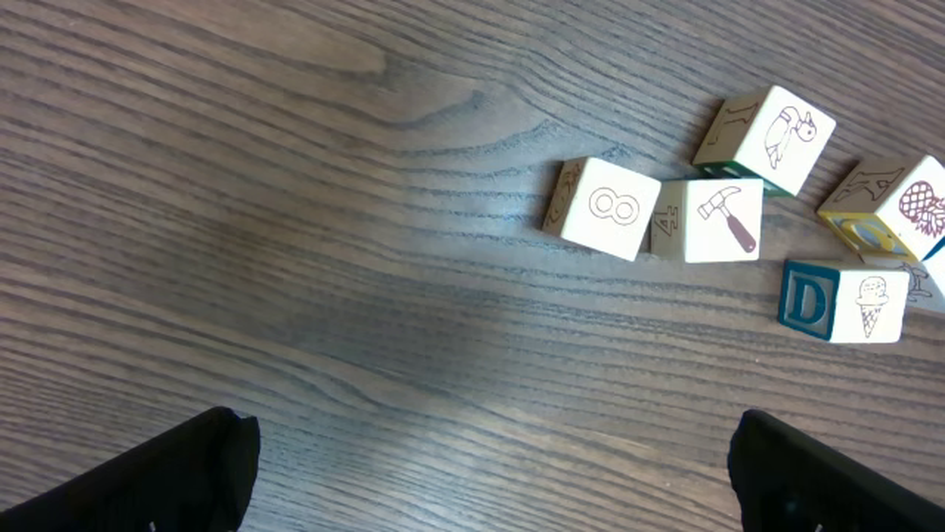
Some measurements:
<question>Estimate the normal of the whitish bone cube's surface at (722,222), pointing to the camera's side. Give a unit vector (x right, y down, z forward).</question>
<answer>[0.11, 0.14, -0.98]</answer>
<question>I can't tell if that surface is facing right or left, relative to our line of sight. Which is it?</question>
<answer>Right.</answer>
